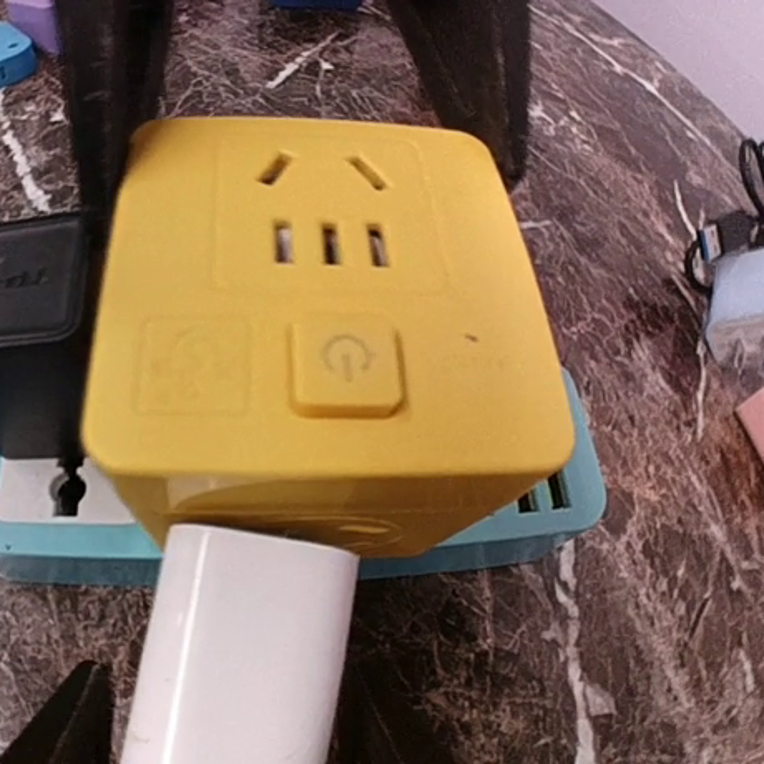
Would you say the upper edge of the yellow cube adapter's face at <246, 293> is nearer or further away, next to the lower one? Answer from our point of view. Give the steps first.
Normal (right, down, forward): [0.23, -0.43, -0.87]
Result: Further away.
